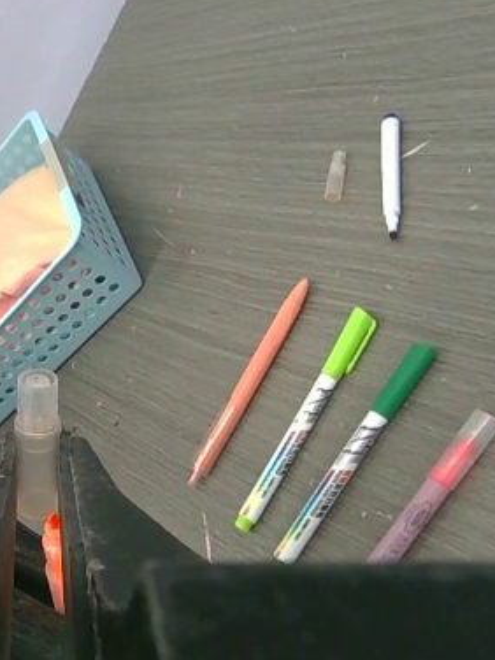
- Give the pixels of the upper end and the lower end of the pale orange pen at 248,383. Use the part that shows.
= 306,279 and 192,484
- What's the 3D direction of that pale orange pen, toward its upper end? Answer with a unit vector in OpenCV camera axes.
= (0.47, -0.88, 0.08)
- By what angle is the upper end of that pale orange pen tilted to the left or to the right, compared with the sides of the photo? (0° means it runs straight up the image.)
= 29° right
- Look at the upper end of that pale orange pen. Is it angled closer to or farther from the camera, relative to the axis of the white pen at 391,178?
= Closer
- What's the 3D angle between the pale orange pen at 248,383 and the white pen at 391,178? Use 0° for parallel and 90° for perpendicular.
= 31°
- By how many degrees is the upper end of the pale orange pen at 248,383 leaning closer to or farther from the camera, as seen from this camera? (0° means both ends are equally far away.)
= 1° farther
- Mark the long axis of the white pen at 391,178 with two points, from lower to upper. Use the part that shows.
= 393,239 and 390,114
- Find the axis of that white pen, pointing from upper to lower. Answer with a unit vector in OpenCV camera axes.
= (-0.05, 0.91, -0.41)
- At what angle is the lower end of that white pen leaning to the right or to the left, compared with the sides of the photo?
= 1° right
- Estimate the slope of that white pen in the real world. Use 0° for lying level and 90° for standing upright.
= 2°
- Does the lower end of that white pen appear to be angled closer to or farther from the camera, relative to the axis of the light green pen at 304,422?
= Closer
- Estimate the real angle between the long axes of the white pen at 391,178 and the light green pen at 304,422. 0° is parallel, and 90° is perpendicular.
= 32°
